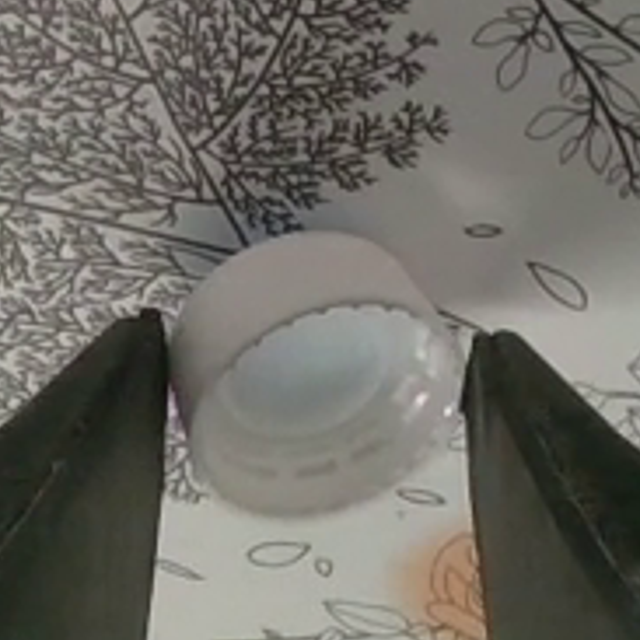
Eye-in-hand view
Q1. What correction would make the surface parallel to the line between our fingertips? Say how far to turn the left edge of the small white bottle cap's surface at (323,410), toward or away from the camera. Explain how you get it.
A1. Normal (right, down, forward): x=0.22, y=0.50, z=-0.84
Line between the fingertips: x=1.00, y=0.01, z=-0.01
Result: Turn it away from the camera by 13°.

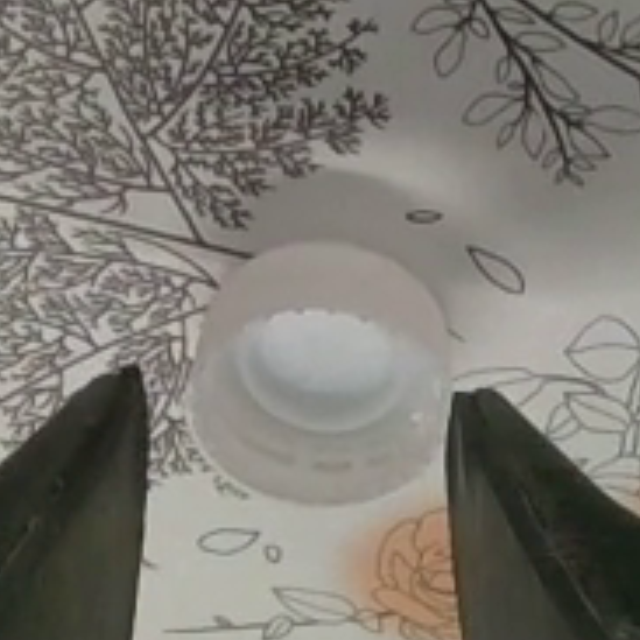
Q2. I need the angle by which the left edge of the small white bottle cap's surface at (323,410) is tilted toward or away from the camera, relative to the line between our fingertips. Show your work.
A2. Normal (right, down, forward): x=0.07, y=0.35, z=-0.93
Line between the fingertips: x=1.00, y=0.00, z=0.00
Result: Toward by 4°.

